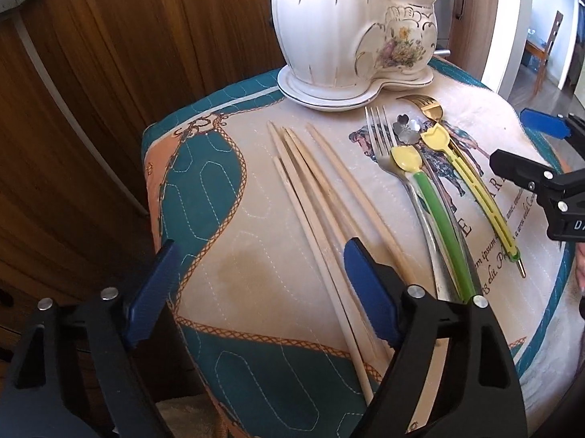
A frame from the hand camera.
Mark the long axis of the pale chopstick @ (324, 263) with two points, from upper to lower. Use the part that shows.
(268, 123) and (370, 402)
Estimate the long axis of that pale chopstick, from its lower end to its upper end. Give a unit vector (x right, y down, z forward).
x=-0.29, y=-0.83, z=0.48
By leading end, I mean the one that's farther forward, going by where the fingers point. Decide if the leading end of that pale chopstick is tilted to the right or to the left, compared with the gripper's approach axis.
to the left
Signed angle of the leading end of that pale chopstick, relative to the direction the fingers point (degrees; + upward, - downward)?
34
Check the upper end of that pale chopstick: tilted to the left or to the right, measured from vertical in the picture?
to the left
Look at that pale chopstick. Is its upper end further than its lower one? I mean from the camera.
yes
